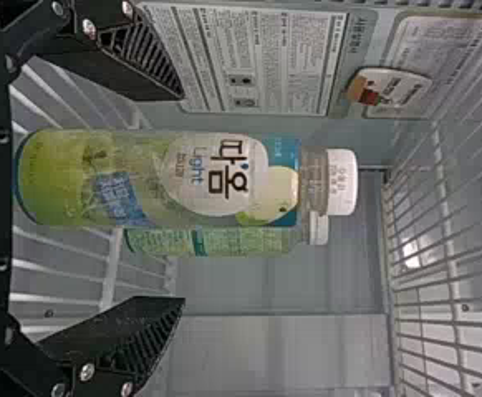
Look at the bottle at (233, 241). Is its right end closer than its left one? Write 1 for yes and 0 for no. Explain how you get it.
Ends: right (329, 237); left (125, 247)
Axis, left to right (right, down, forward): [0.99, -0.04, -0.12]
Result: 1
